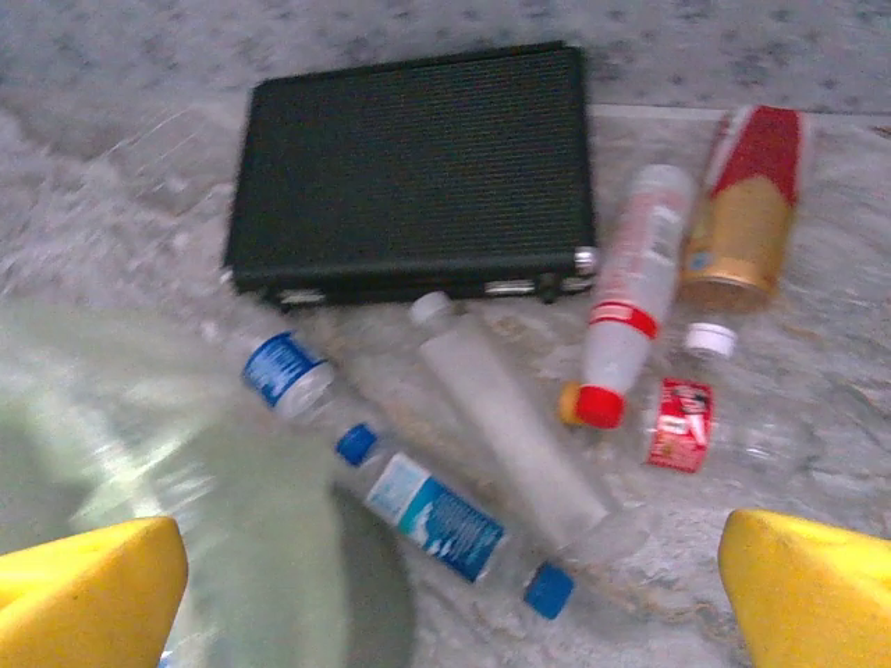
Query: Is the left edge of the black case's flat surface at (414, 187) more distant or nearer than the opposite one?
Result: More distant
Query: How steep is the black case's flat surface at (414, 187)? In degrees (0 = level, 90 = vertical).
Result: 1 deg
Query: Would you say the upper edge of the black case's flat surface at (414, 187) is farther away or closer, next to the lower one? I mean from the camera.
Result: Farther away
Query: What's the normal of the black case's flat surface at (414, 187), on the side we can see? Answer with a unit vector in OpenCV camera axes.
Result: [-0.19, -0.29, -0.94]
